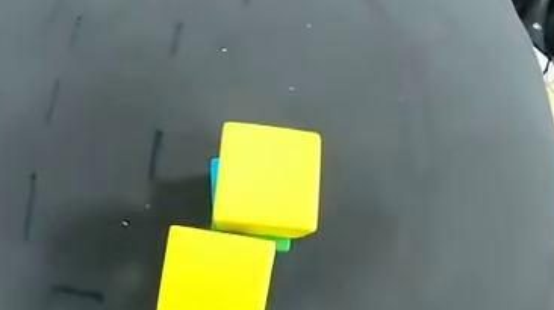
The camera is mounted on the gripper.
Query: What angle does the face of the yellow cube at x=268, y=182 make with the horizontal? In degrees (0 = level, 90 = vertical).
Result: 1 degree
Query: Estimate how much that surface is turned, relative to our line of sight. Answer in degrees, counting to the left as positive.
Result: -8
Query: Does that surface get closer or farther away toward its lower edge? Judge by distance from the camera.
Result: Closer
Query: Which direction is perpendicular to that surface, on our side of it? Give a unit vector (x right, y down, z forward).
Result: (0.16, -0.32, -0.93)
